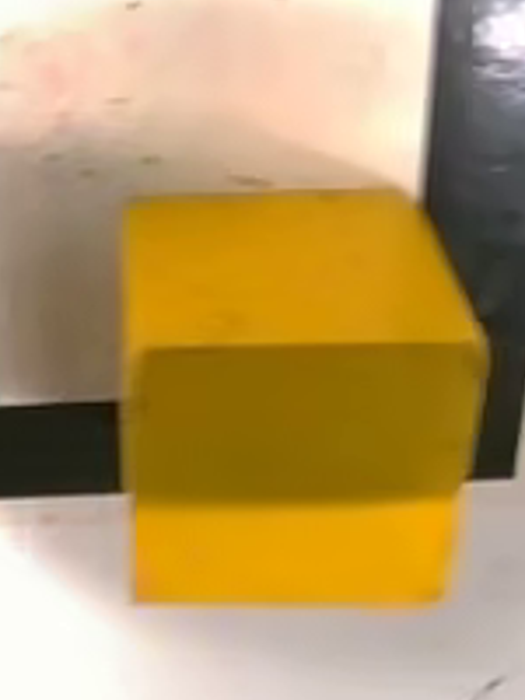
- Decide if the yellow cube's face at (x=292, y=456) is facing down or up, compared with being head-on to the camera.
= Down.
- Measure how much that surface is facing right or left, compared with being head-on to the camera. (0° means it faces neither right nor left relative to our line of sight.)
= Right by 5 degrees.
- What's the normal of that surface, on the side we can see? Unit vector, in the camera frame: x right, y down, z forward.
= x=0.05, y=0.49, z=-0.87
